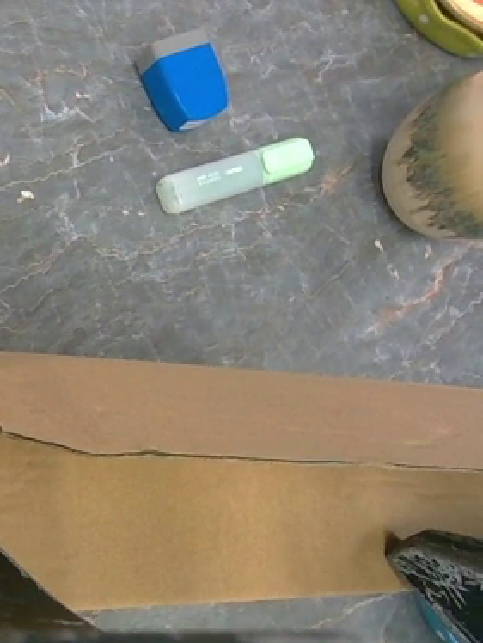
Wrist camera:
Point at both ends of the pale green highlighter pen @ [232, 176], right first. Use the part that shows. [312, 150] and [158, 199]
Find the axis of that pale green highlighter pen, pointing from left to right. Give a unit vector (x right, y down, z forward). [0.70, -0.29, 0.65]
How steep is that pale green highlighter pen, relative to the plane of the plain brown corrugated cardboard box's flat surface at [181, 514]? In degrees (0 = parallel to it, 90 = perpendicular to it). 2 degrees
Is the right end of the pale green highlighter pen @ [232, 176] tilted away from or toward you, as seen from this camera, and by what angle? 44 degrees away from me
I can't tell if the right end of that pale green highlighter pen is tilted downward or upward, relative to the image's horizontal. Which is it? upward
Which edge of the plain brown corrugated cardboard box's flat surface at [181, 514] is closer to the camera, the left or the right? the left edge
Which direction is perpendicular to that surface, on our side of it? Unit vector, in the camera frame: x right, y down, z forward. [0.66, -0.16, -0.73]
